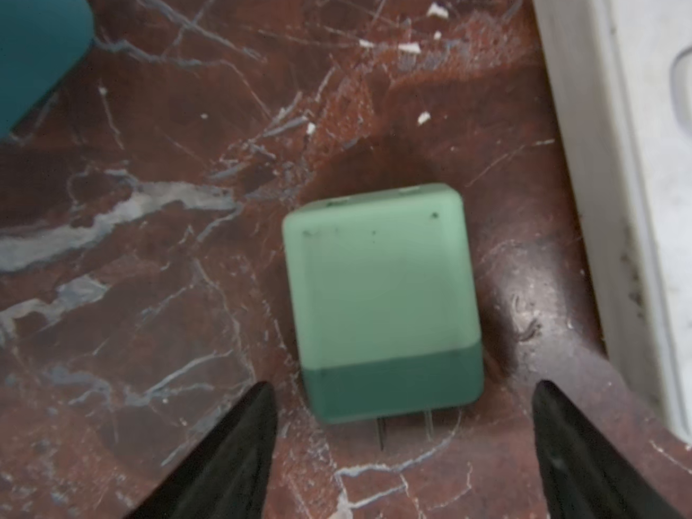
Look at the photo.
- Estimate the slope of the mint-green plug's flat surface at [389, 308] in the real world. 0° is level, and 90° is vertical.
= 1°
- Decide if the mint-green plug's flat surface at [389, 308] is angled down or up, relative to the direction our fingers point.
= Up
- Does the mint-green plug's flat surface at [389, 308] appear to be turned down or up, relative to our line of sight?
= Down
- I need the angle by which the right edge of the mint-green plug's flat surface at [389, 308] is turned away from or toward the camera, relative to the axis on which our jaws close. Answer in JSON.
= {"direction": "toward", "degrees": 1}
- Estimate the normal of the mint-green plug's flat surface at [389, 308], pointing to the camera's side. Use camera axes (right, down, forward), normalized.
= (-0.17, 0.31, -0.94)
